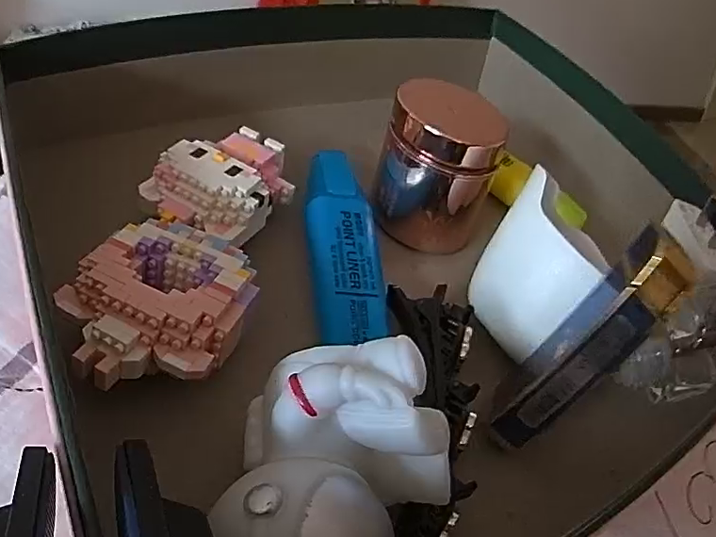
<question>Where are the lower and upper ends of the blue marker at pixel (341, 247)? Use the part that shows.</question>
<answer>(354, 344) and (322, 151)</answer>
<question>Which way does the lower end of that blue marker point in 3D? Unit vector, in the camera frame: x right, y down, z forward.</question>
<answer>x=0.13, y=0.78, z=-0.61</answer>
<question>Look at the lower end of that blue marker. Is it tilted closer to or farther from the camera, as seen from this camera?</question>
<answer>Closer</answer>
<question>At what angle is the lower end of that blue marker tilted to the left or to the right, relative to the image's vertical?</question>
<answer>9 degrees right</answer>
